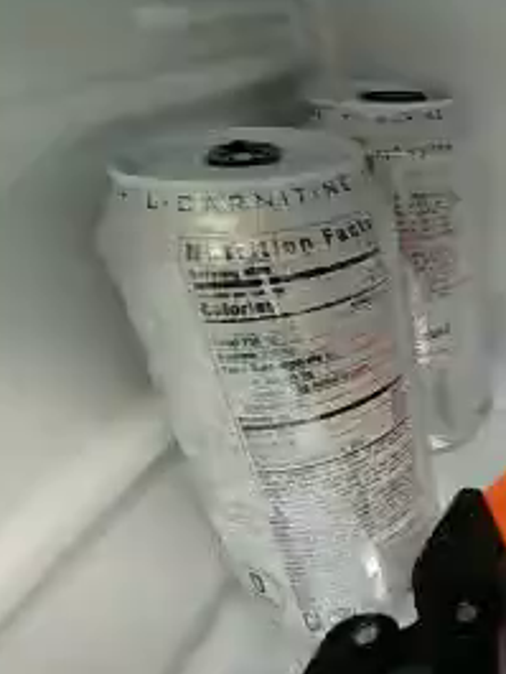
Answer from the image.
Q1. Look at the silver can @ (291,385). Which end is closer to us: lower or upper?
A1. Upper

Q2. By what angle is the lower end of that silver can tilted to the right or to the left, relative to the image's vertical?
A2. Right by 13°

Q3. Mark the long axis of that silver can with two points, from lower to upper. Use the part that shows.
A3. (347,626) and (235,130)

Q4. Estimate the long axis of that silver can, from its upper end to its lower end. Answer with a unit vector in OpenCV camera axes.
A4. x=0.18, y=0.89, z=0.41

